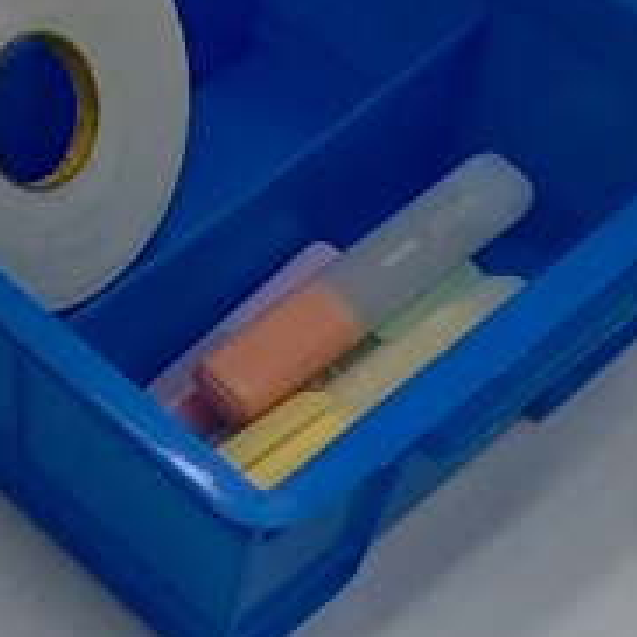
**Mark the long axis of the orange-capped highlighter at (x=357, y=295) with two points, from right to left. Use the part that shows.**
(x=520, y=169) and (x=211, y=408)

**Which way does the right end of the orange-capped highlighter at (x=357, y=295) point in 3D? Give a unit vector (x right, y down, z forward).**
x=0.64, y=-0.47, z=0.61

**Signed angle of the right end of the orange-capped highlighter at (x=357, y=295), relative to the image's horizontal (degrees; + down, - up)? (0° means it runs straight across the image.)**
-38

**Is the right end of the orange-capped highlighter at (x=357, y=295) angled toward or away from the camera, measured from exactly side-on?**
away from the camera

